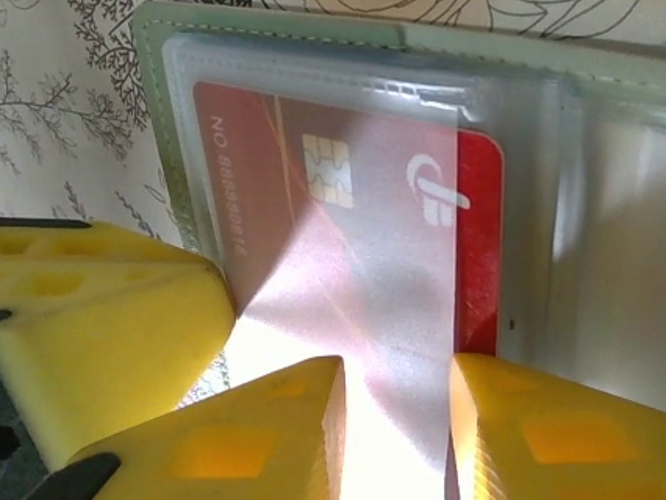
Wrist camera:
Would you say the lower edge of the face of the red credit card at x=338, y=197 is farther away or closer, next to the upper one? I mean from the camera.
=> Farther away
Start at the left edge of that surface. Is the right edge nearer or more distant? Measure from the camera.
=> Nearer
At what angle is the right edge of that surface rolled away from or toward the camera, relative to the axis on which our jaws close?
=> Toward the camera by 34°
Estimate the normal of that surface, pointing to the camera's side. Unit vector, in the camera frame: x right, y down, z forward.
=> (-0.62, 0.45, -0.64)
